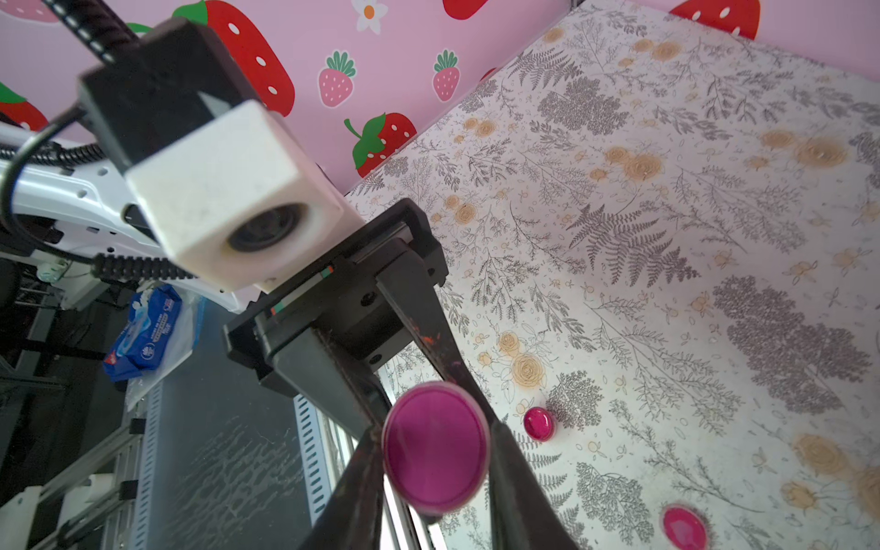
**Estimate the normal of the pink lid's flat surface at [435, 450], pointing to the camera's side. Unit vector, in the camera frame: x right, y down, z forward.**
[-0.10, -0.28, -0.96]

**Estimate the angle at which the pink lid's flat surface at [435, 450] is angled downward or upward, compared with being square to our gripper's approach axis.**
upward by 44°

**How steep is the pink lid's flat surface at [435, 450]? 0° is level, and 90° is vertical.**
19°

